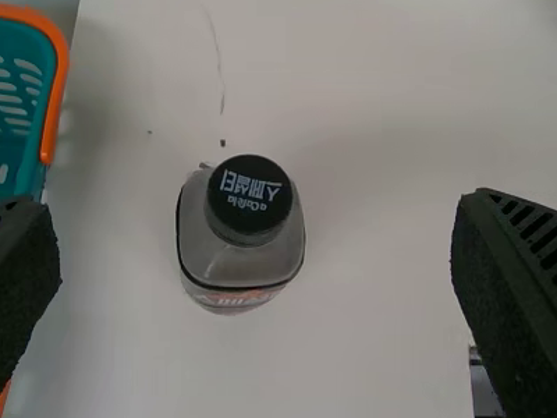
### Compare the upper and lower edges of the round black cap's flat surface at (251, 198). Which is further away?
Upper

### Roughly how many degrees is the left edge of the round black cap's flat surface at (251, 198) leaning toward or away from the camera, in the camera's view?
Toward by 5°

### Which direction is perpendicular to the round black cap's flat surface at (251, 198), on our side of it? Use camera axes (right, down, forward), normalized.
x=0.13, y=-0.33, z=-0.94

